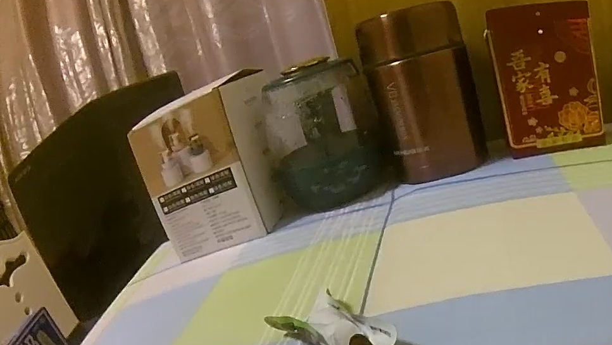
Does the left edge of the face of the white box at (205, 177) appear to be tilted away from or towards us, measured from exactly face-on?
Away from us
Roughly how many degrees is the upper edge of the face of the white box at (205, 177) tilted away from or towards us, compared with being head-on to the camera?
Towards us by 21°
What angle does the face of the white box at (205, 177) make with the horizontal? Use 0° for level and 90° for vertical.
89°
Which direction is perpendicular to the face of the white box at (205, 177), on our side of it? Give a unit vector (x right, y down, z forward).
[-0.29, 0.30, -0.91]
